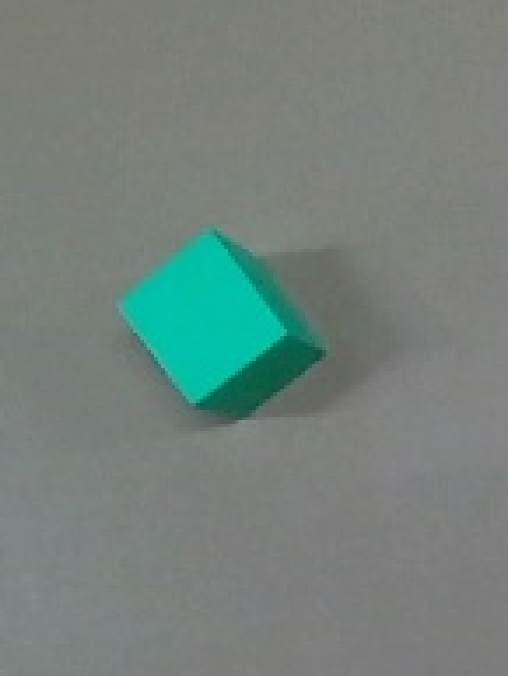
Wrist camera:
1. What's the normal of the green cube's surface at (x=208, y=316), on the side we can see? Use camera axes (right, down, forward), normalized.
[-0.33, -0.09, -0.94]
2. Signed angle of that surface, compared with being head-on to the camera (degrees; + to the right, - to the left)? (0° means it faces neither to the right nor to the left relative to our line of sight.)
-21
